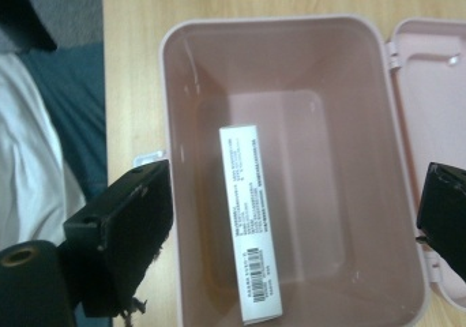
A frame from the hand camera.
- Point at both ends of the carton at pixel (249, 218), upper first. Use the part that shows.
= (236, 125) and (264, 321)
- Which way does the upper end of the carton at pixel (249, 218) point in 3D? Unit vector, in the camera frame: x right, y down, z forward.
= [-0.14, -0.98, 0.15]
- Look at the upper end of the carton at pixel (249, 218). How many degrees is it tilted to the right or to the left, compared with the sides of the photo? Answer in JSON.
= {"direction": "left", "degrees": 8}
